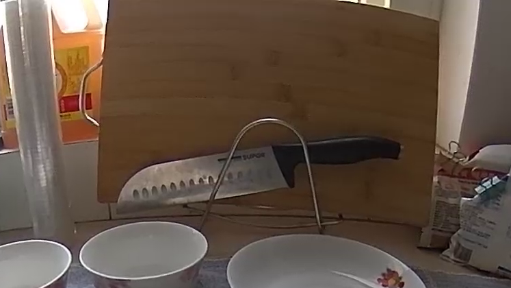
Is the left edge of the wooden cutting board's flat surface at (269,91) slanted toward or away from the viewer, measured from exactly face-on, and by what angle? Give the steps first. Normal (right, down, forward): x=0.01, y=-0.12, z=-0.99
Result: 2 deg toward the viewer
